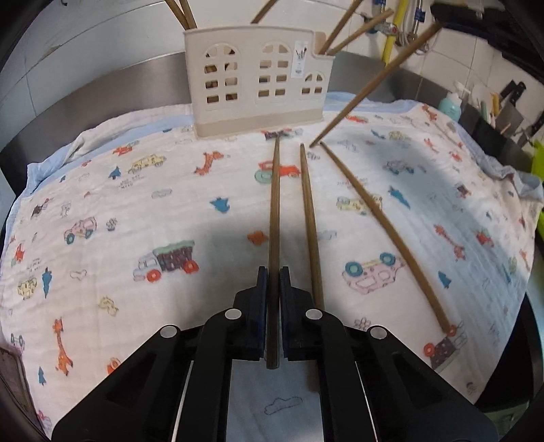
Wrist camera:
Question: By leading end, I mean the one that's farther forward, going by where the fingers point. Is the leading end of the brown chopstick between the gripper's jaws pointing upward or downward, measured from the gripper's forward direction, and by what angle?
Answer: 34 deg up

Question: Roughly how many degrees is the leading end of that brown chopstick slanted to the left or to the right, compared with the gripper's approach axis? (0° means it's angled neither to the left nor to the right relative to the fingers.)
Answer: 1 deg right

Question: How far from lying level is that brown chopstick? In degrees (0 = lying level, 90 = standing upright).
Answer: 2 deg

